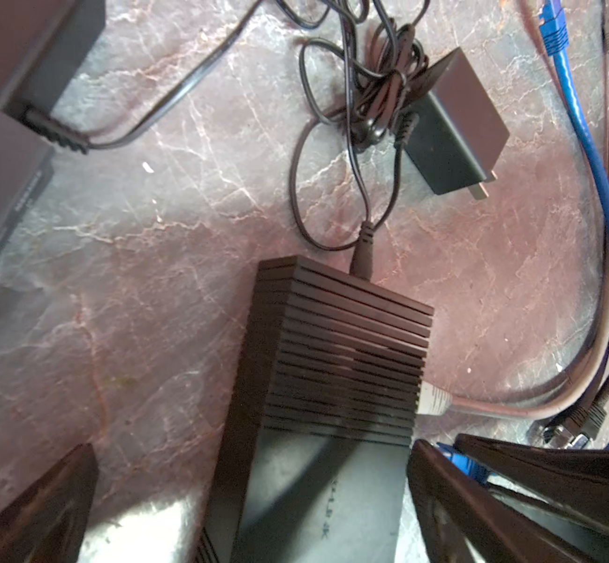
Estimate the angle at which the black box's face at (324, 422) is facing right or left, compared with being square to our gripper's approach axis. 26° right
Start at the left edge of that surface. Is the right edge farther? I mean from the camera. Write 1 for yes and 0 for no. 1
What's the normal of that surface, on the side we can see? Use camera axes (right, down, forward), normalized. [0.54, -0.03, -0.84]
